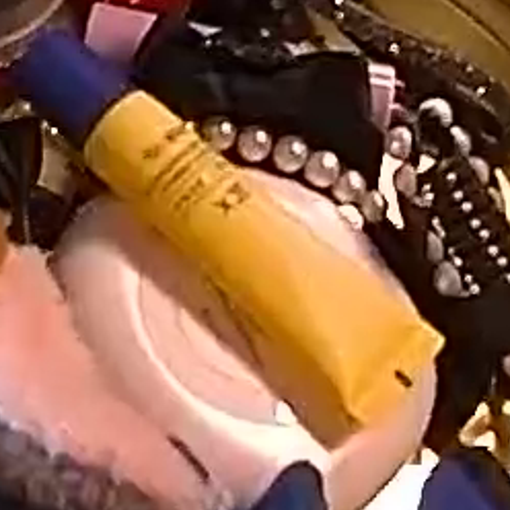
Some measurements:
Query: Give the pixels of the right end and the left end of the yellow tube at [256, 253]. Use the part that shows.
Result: [412, 394] and [98, 113]
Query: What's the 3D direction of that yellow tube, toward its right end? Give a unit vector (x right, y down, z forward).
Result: x=0.75, y=0.66, z=-0.04
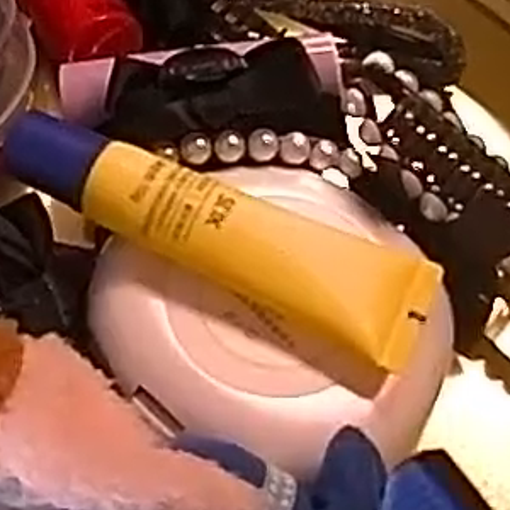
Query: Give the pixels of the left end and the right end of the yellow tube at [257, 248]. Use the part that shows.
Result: [87, 170] and [426, 327]
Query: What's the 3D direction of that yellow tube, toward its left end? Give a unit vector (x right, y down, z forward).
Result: x=-0.91, y=-0.42, z=0.05
